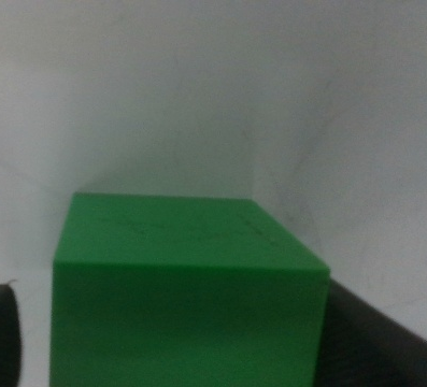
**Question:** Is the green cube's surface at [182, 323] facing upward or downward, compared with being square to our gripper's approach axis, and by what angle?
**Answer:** up by 11 degrees

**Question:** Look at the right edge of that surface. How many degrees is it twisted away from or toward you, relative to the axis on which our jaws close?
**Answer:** away by 7 degrees

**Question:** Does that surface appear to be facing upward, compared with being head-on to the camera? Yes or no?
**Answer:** no

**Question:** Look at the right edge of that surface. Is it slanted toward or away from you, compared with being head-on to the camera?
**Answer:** away

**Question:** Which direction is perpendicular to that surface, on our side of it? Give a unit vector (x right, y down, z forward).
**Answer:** x=0.25, y=0.18, z=-0.95

